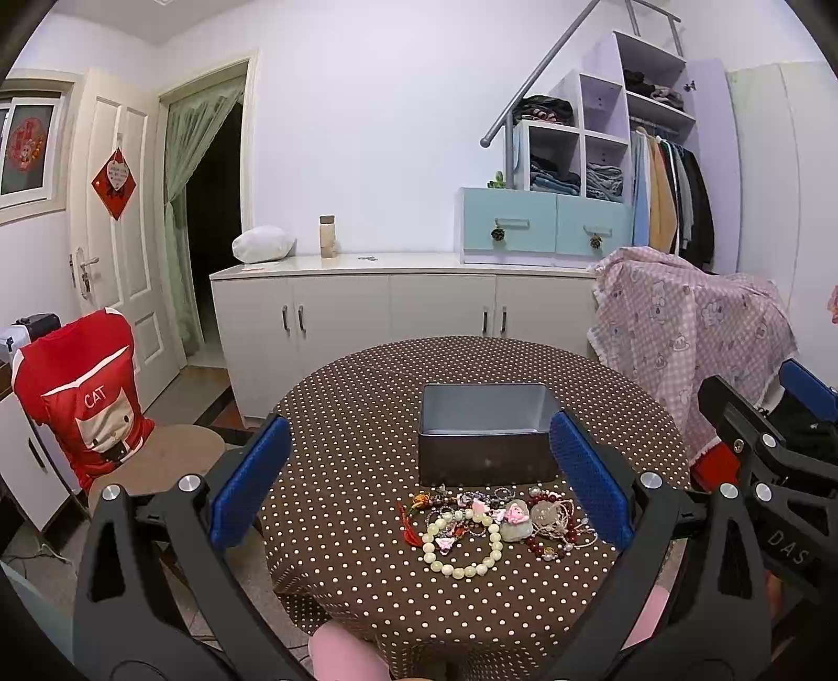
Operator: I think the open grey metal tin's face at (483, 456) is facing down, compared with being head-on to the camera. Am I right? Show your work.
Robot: Normal (right, down, forward): [-0.05, 0.38, -0.93]
Result: yes
